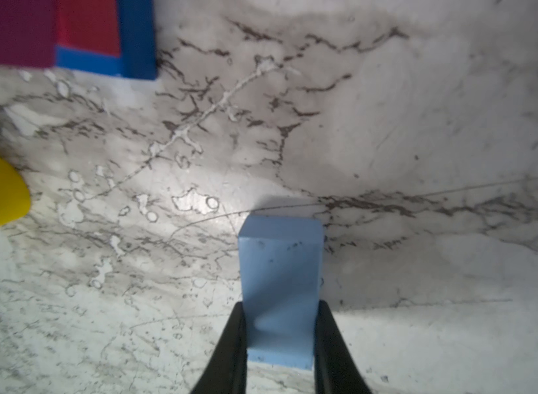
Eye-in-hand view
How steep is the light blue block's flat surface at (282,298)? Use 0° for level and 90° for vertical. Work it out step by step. Normal (right, down, forward): (-0.16, 0.36, -0.92)
Up: (-0.18, 0.40, -0.90)
Result: 3 degrees.
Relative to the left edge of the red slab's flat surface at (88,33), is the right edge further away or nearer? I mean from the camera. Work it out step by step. Normal (right, down, forward): (0.94, 0.26, -0.21)
Result: Further away.
